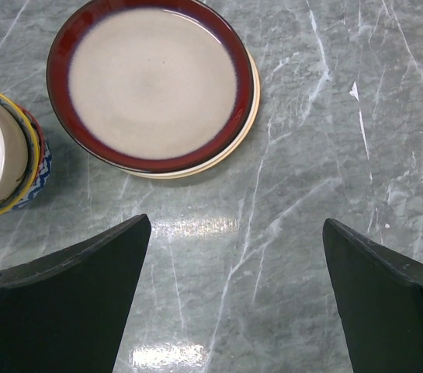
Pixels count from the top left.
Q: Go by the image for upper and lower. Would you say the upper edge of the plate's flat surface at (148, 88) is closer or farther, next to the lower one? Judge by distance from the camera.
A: Farther
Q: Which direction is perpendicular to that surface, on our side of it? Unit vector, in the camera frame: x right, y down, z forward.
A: x=0.08, y=-0.18, z=-0.98
